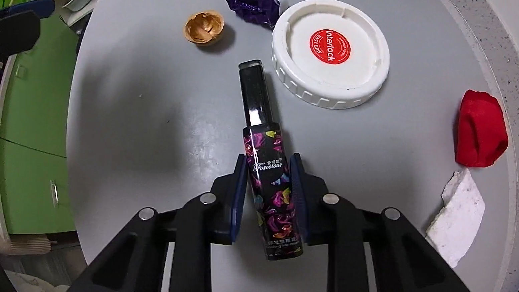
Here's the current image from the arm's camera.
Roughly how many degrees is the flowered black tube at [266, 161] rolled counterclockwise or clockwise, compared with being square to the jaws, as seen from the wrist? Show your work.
Ends: upper [250, 61]; lower [284, 259]
Axis, lower to upper (right, down, forward): (-0.15, -0.97, 0.19)
Fingers: (0.03, -0.42, 0.91)
Result: 12° counterclockwise

